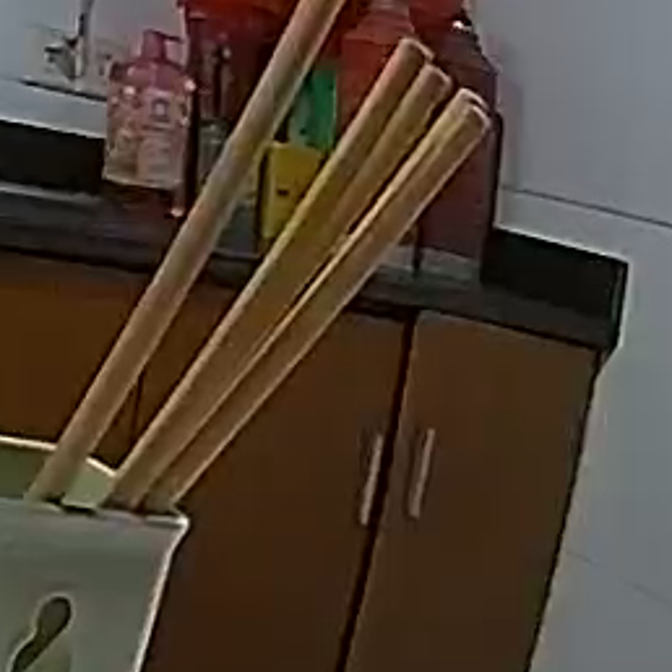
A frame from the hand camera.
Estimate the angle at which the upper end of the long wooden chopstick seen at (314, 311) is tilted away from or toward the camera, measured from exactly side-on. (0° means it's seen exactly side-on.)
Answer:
1 deg toward the camera
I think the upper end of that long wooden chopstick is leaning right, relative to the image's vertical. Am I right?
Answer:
Yes
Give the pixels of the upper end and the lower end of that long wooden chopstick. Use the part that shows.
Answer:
(476, 98) and (139, 519)
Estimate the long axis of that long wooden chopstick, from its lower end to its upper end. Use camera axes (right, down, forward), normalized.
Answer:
[0.66, -0.75, -0.02]
